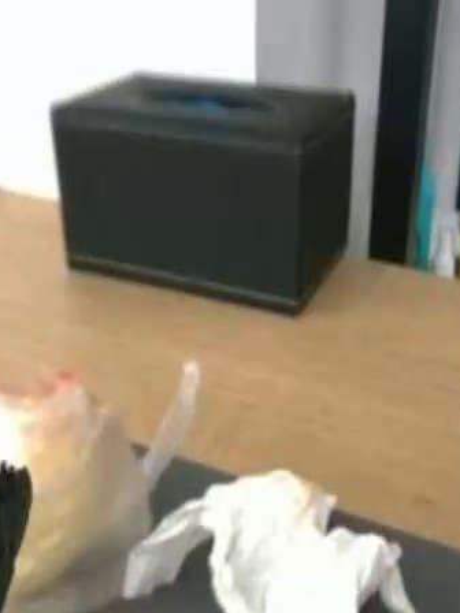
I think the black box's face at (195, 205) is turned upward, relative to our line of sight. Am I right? no
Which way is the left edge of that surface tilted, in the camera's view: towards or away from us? away from us
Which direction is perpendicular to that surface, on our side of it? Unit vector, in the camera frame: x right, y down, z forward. x=-0.44, y=0.35, z=-0.83
